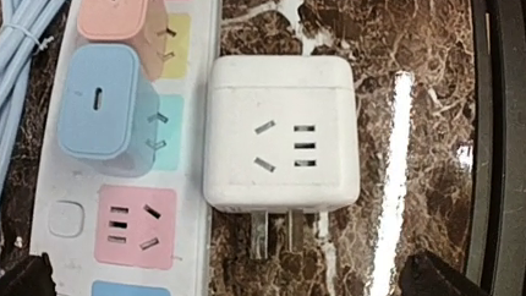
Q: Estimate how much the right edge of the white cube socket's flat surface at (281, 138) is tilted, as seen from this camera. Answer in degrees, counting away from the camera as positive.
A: 4
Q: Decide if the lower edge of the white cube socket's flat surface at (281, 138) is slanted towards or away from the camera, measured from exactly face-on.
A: Towards.
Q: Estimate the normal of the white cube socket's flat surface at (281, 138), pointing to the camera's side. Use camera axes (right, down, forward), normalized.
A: (0.03, -0.20, -0.98)
